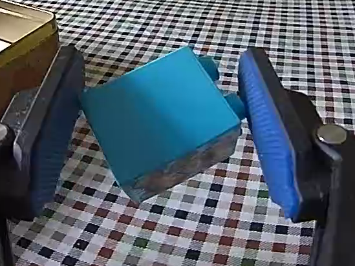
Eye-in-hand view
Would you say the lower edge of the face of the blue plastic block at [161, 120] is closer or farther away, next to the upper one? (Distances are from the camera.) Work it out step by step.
Normal (right, down, forward): (0.02, -0.35, -0.94)
Result: closer
